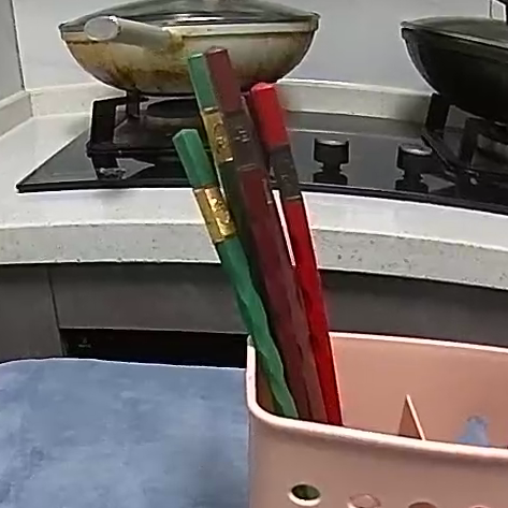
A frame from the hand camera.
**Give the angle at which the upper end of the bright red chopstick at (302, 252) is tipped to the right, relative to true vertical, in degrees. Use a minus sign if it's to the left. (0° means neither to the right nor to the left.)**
-15

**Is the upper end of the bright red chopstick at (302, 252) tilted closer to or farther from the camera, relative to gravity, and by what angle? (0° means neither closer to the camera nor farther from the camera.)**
4° farther from the camera

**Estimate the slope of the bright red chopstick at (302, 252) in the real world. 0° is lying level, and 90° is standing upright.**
75°

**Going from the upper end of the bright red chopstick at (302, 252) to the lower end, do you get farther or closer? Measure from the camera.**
Farther

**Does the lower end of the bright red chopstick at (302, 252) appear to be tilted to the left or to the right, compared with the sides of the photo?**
To the right

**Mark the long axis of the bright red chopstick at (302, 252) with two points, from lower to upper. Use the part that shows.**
(335, 424) and (260, 83)

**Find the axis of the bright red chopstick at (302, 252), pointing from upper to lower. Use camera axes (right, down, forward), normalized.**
x=0.22, y=0.93, z=0.29

